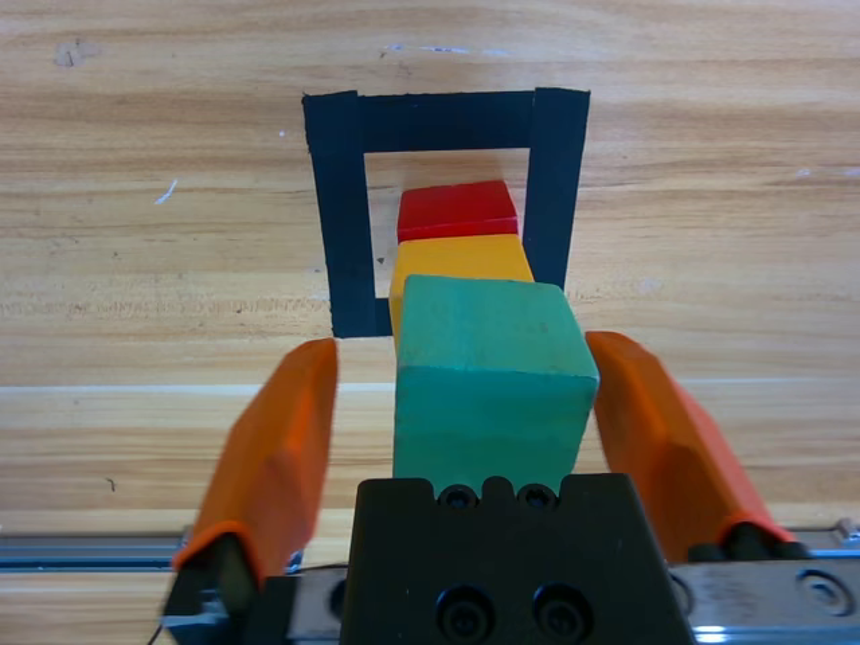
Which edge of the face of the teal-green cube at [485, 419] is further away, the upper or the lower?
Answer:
the lower edge
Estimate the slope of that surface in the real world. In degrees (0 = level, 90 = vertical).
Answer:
6°
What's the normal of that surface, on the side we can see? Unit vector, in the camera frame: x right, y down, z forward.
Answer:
(-0.09, 0.49, -0.86)
